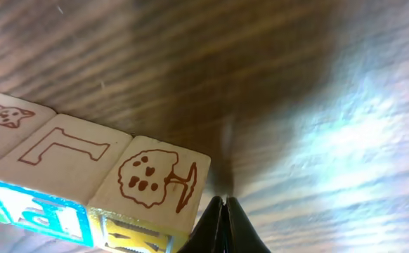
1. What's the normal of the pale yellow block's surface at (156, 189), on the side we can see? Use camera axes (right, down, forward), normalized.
x=0.13, y=-0.66, z=-0.74
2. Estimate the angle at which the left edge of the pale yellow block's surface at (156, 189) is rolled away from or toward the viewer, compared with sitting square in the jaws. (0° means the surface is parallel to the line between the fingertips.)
11 degrees toward
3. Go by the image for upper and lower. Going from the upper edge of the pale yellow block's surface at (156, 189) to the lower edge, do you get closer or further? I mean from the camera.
Closer
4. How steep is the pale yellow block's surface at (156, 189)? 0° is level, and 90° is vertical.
82 degrees
